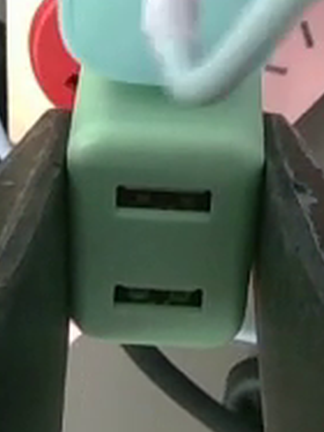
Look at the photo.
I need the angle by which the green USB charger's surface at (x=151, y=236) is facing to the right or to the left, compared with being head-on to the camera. Left by 8 degrees.
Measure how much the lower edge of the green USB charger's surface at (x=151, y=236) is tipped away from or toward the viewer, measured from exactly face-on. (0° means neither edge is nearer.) Away by 39 degrees.
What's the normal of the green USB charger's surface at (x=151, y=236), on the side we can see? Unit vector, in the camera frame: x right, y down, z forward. [-0.09, 0.61, -0.79]
